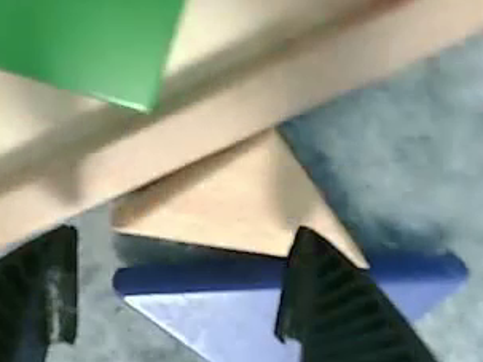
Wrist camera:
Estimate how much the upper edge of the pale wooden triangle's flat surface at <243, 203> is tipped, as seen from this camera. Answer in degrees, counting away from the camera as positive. -31
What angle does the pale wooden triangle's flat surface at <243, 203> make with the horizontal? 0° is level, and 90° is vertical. 2 degrees.
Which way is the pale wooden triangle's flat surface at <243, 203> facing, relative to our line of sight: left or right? Right.
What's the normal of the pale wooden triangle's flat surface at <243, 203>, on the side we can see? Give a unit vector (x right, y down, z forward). (0.15, 0.48, -0.86)
